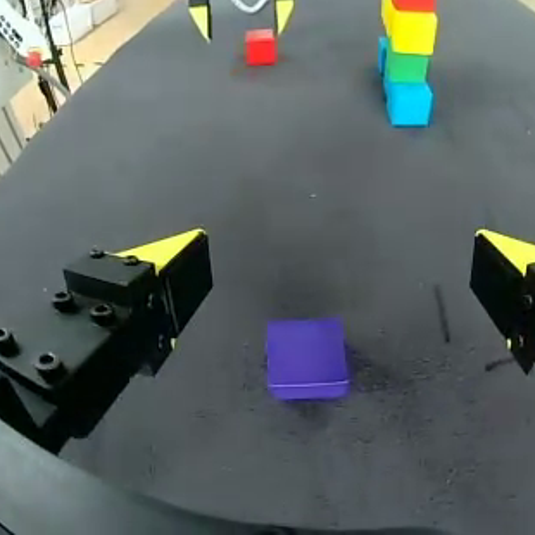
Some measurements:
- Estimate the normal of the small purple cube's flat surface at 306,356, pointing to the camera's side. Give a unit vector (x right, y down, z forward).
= (-0.10, -0.52, -0.85)
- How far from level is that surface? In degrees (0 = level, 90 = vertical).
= 1°
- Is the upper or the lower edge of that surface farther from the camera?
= Upper
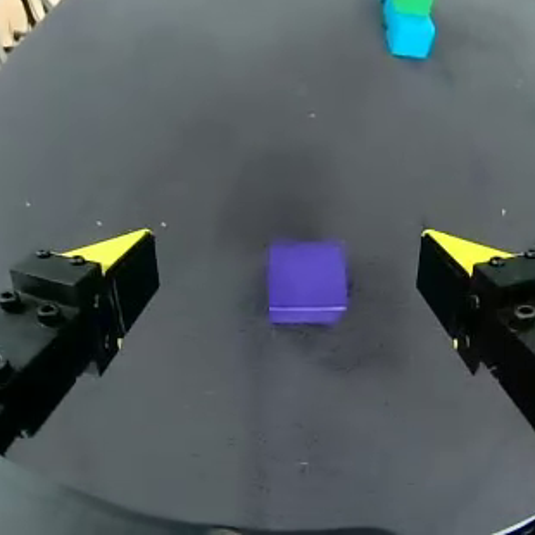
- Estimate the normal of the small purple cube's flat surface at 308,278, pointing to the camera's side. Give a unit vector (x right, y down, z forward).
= (0.04, -0.31, -0.95)
